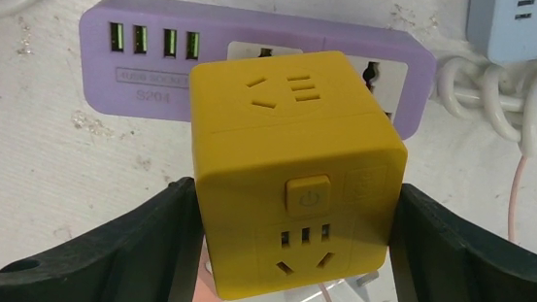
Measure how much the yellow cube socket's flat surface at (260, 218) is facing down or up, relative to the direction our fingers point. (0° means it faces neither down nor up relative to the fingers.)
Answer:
16 degrees up.
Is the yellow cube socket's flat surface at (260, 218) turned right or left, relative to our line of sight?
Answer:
Right.
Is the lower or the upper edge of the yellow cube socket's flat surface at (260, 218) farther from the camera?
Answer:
Lower.
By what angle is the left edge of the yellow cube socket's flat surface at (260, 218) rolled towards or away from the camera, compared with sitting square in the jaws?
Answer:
11 degrees towards.
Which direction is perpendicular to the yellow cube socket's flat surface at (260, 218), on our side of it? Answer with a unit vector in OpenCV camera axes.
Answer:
x=0.13, y=0.58, z=-0.80
